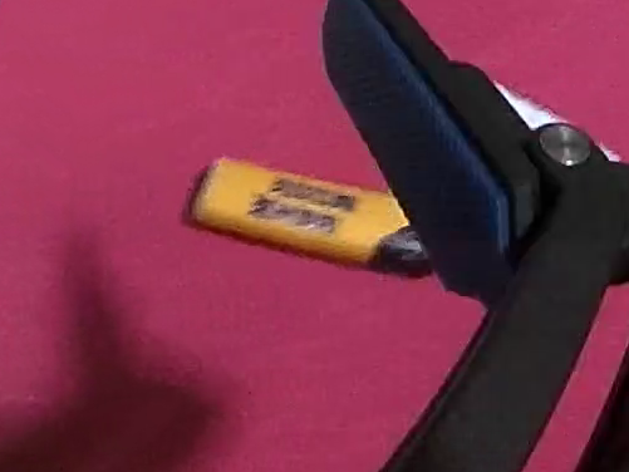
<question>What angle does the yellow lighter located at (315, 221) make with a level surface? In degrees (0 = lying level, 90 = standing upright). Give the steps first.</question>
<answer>Ends: right (436, 251); left (194, 184)
Axis, left to right (right, down, forward): x=0.94, y=0.32, z=0.06
Up: x=0.19, y=-0.40, z=-0.90
Result: 0°</answer>
